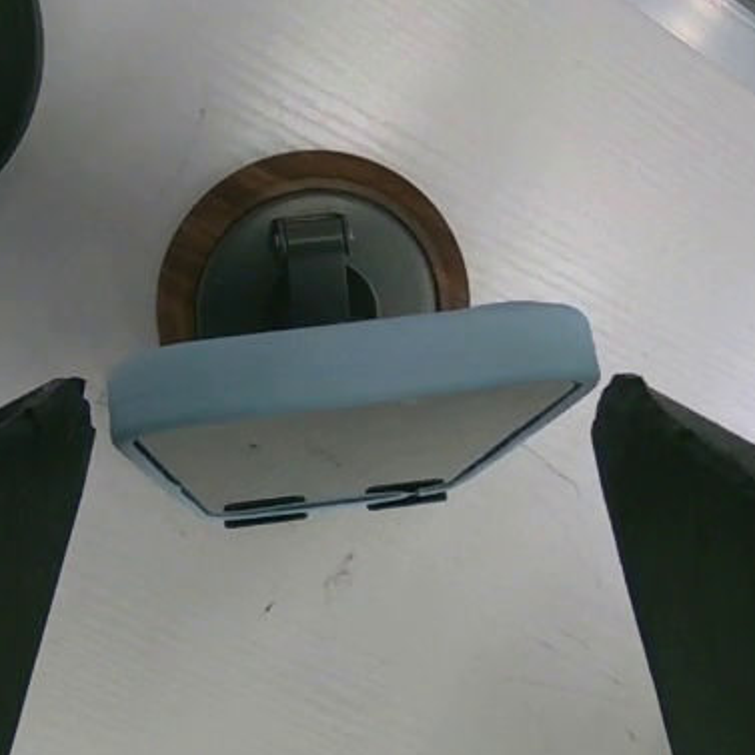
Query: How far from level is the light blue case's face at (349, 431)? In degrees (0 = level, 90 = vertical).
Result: 61°.
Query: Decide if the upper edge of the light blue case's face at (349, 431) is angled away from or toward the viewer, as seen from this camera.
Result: Toward.
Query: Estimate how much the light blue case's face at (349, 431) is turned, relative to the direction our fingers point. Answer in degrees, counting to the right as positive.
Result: 8
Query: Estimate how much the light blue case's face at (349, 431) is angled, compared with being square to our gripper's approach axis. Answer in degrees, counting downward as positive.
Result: 20
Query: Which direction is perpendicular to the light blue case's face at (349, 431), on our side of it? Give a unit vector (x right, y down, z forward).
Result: (0.14, 0.97, -0.22)
